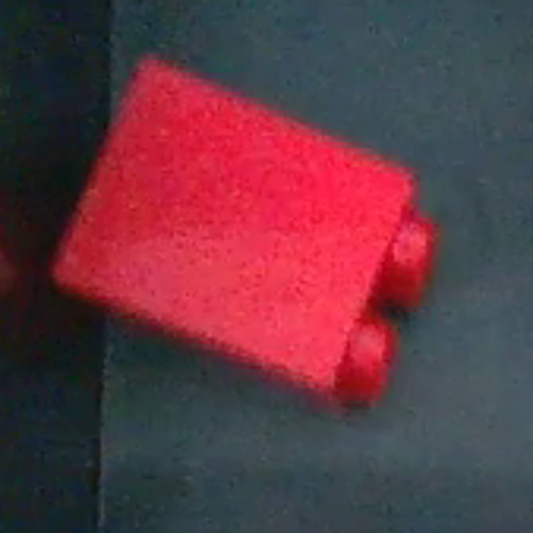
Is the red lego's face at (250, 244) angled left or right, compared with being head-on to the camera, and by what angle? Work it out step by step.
Normal (right, down, forward): (-0.09, -0.25, -0.96)
Result: 6 degrees left.
